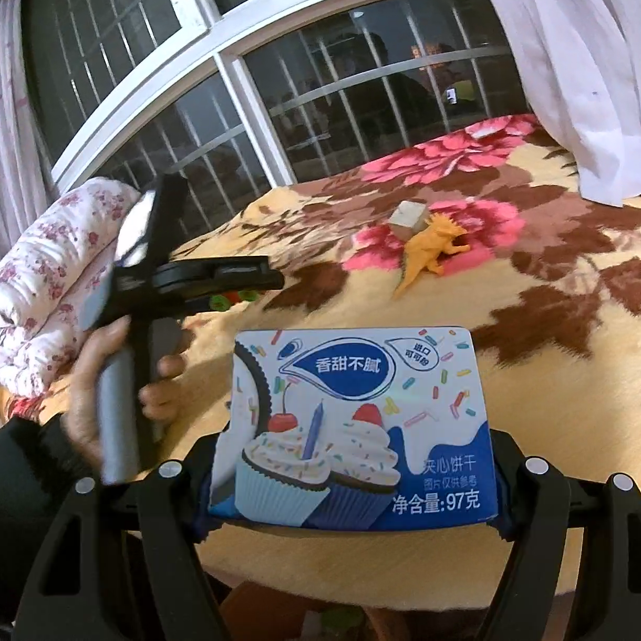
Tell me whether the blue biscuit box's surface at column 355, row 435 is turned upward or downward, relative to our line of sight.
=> Up
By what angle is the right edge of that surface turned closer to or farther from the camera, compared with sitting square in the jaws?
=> 4° closer
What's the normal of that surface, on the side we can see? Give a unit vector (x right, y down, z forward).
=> x=-0.16, y=-0.57, z=-0.81
